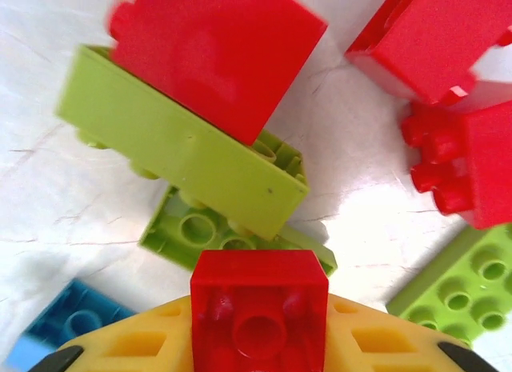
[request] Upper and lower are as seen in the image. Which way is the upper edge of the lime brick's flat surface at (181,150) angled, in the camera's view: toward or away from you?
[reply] toward
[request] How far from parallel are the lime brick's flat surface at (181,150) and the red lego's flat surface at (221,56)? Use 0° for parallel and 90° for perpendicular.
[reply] 0°
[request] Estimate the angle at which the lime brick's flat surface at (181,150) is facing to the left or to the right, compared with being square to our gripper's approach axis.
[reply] left by 4°
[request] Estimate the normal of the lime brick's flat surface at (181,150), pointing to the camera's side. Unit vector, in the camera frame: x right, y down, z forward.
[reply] (-0.06, 0.36, -0.93)
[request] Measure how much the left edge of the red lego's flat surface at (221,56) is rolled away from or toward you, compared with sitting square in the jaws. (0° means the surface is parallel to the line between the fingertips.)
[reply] away by 4°
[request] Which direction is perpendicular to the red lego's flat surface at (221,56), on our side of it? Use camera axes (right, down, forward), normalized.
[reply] (-0.06, 0.36, -0.93)
